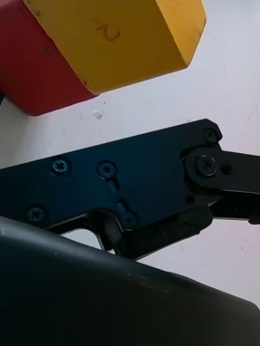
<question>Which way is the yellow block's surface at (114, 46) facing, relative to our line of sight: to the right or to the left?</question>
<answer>Left</answer>
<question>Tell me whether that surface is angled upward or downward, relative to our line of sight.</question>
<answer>Down</answer>
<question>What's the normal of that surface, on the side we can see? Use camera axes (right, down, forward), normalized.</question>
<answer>x=-0.23, y=0.76, z=-0.61</answer>
